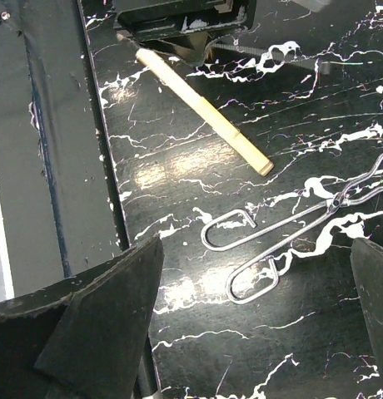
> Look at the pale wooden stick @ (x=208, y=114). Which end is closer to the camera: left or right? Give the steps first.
Ends: left (x=139, y=48); right (x=269, y=171)
Axis, right to left (right, down, forward): x=-0.61, y=-0.68, z=0.41
Result: right
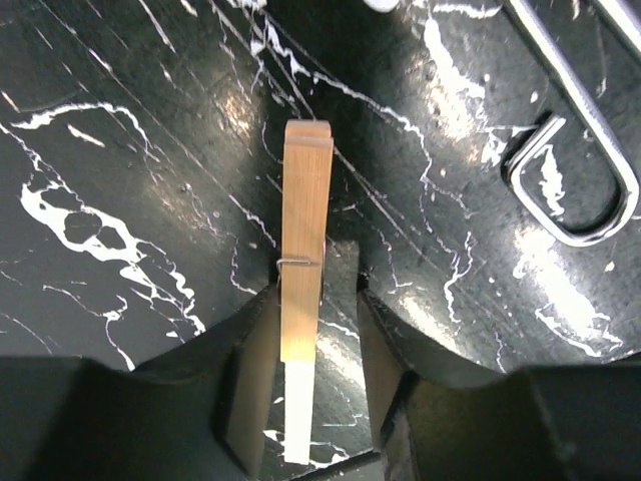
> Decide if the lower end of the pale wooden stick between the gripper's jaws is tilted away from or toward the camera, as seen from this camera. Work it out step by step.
Ends: lower (x=294, y=463); upper (x=307, y=121)
Axis, upper to lower (right, down, forward): x=-0.06, y=0.80, z=0.60
Result: away
